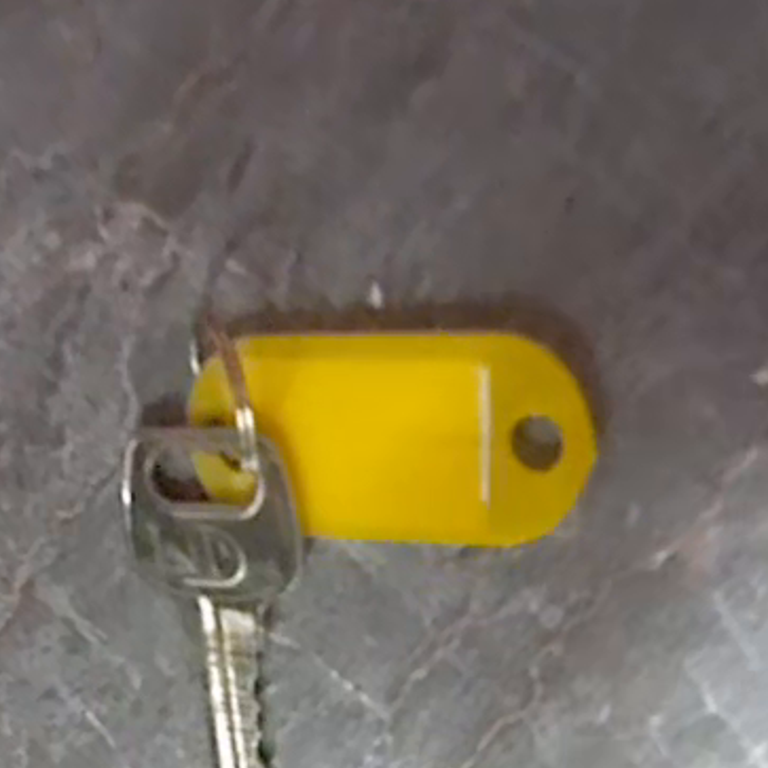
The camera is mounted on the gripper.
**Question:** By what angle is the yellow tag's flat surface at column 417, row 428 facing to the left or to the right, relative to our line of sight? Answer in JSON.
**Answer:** {"direction": "left", "degrees": 18}

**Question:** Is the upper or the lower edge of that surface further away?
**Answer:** lower

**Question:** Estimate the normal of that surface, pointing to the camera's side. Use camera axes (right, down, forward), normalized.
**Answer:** x=-0.33, y=0.15, z=-0.93

